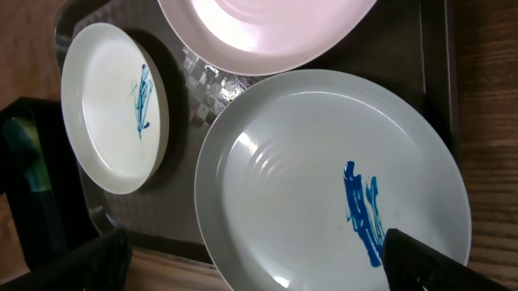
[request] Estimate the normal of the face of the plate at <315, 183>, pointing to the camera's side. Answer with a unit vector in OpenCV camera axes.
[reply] (-0.48, 0.15, -0.87)
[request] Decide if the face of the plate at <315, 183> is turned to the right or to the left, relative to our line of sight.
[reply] Left
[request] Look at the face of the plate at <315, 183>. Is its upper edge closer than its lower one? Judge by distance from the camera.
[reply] Yes
